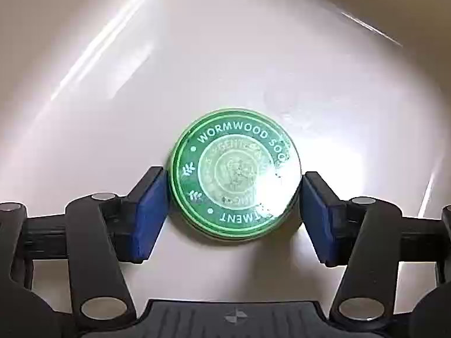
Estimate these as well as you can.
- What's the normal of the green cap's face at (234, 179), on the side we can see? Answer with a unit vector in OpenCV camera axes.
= [0.06, -0.12, -0.99]
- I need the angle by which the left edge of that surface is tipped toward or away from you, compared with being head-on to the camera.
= 5° toward
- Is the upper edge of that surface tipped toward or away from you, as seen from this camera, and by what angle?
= 6° away
